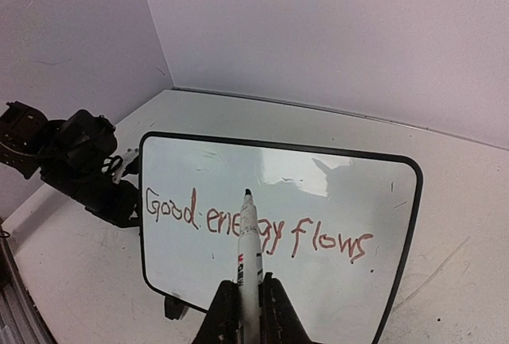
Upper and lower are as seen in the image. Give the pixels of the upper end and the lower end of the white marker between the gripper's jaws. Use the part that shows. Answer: <248, 189> and <251, 343>
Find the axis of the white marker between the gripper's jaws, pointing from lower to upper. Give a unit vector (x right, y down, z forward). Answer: (-0.03, -0.43, 0.90)
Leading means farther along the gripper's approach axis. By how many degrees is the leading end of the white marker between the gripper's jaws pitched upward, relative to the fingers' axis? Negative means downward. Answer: -4
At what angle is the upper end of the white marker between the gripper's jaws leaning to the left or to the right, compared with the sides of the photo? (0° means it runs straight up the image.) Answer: To the left by 1 degree
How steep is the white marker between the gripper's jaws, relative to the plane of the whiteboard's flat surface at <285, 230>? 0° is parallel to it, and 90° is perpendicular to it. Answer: 64 degrees
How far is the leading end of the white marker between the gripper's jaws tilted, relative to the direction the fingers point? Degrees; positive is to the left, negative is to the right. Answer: 0
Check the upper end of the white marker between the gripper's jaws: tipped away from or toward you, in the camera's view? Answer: Away from me
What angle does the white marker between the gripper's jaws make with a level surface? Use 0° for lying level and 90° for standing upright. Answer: 17 degrees
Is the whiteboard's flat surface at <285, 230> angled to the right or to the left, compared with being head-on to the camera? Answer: To the left
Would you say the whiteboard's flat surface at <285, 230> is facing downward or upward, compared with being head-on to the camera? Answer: Downward
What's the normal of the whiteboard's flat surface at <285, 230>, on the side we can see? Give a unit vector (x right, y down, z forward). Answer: (-0.35, 0.19, -0.92)
